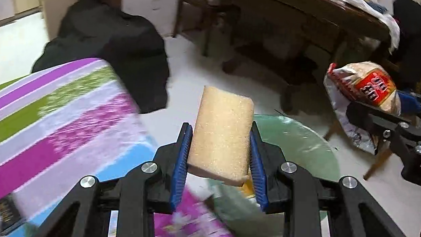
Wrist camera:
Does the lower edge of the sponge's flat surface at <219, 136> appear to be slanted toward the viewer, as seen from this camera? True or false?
true

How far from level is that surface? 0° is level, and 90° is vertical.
18 degrees

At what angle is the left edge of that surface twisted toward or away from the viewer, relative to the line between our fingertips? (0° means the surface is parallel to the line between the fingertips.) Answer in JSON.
{"direction": "toward", "degrees": 9}

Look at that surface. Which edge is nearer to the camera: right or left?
the left edge

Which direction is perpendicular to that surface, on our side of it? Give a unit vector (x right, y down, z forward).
(0.13, -0.43, -0.89)

